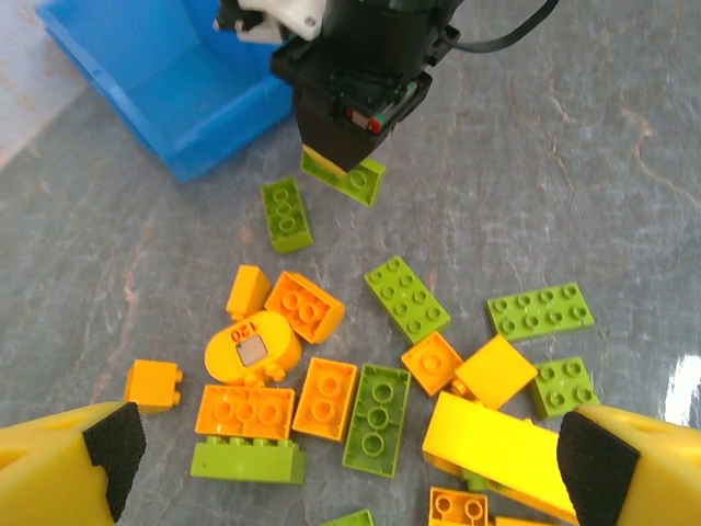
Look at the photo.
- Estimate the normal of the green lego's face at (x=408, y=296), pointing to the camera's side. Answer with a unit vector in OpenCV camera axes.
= (-0.22, -0.47, -0.85)
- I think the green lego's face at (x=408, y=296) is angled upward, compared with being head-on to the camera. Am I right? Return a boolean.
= True
